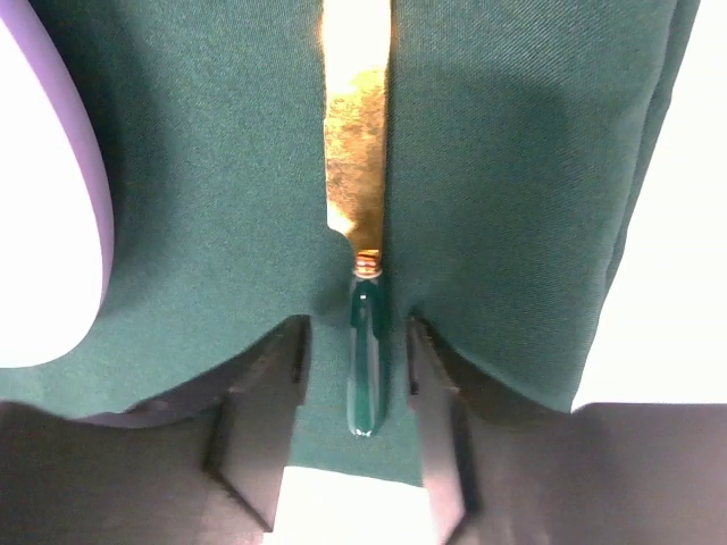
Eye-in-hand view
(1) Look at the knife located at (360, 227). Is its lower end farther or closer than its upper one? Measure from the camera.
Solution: Farther.
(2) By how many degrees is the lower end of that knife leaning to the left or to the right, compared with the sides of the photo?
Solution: 2 degrees right.
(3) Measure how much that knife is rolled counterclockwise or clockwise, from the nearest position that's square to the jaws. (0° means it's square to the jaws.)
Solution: 1 degree CCW.
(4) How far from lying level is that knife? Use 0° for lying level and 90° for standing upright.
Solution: 6 degrees.
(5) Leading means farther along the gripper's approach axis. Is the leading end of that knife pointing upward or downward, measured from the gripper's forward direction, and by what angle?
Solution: 70 degrees up.
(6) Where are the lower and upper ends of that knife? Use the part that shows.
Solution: (369, 436) and (351, 0)
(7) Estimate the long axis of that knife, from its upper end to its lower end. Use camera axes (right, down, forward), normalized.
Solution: x=0.03, y=0.86, z=0.50
